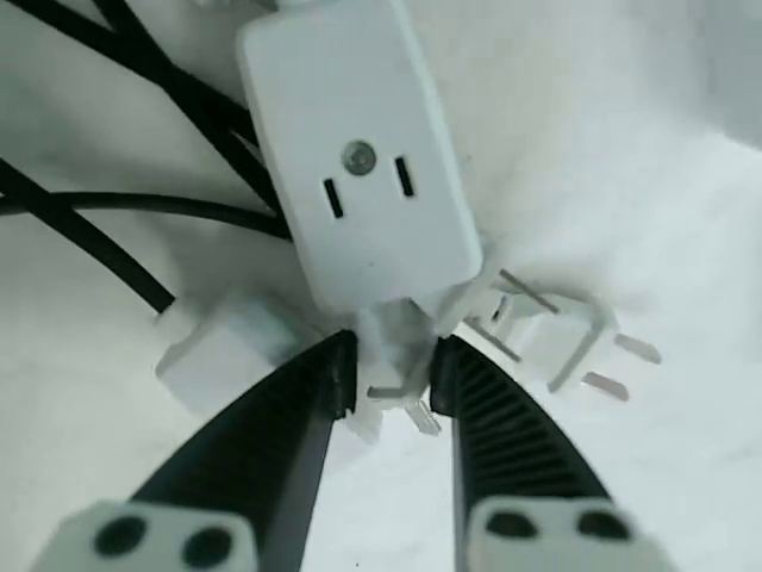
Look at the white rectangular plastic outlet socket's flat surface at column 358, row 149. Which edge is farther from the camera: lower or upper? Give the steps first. Normal (right, down, forward): [-0.05, 0.41, -0.91]
Result: lower
